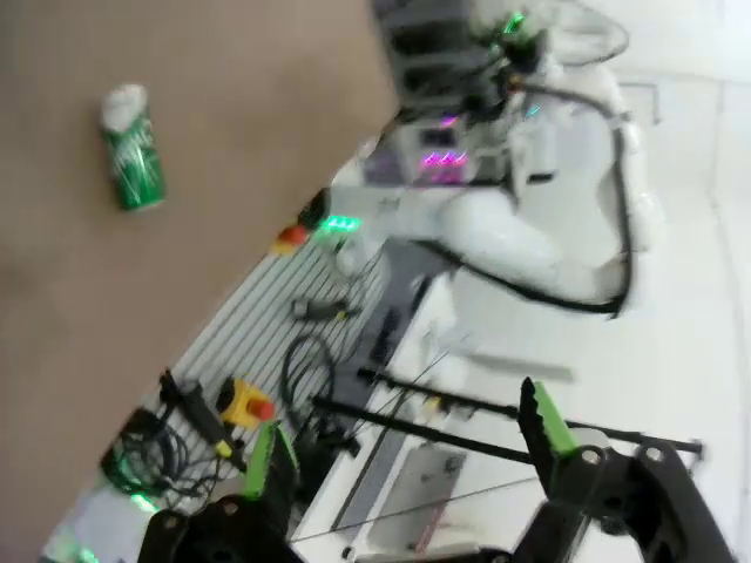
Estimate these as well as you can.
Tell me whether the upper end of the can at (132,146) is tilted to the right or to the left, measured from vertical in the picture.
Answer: left
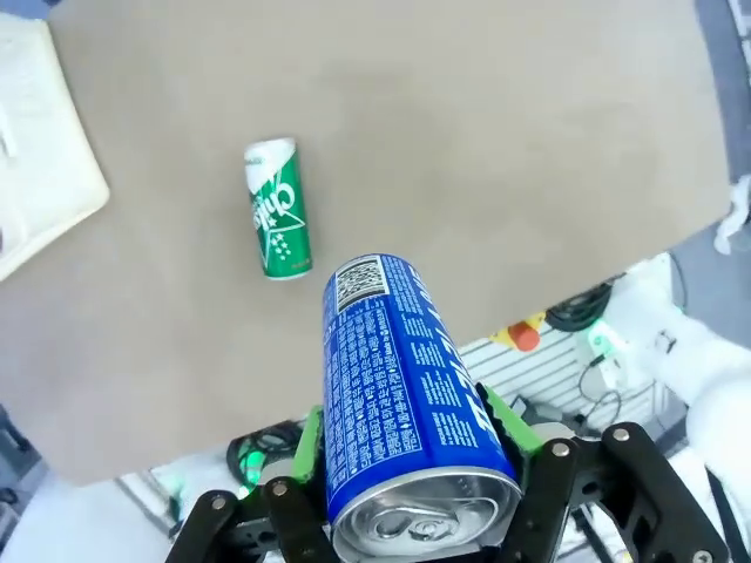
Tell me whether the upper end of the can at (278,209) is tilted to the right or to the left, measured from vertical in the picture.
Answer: left
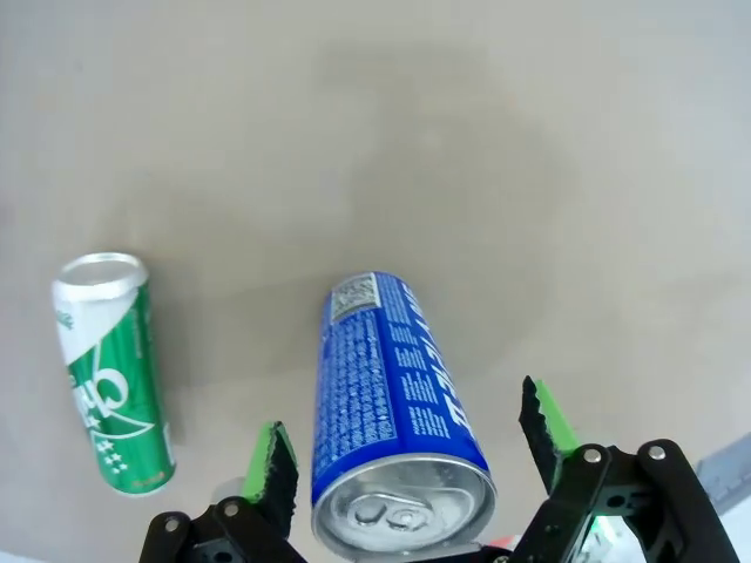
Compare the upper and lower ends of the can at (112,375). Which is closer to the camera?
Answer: upper
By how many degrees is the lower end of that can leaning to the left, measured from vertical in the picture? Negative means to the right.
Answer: -12
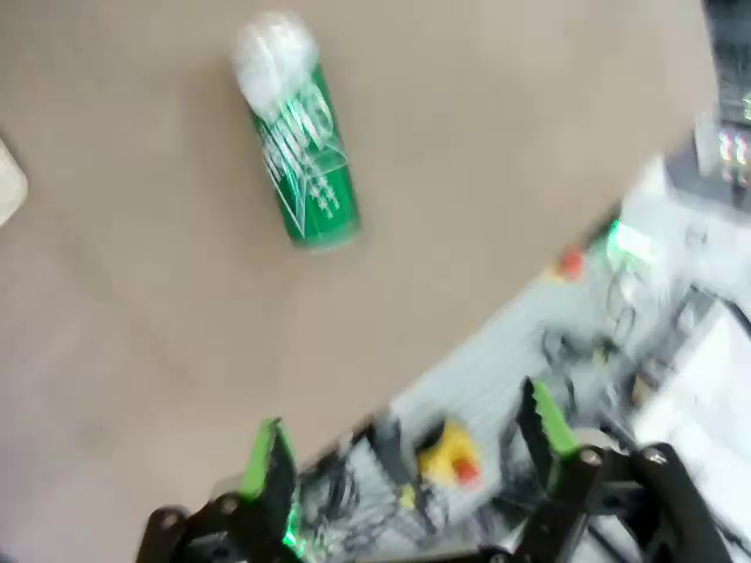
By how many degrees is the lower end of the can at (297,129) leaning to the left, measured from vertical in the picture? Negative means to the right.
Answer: -17
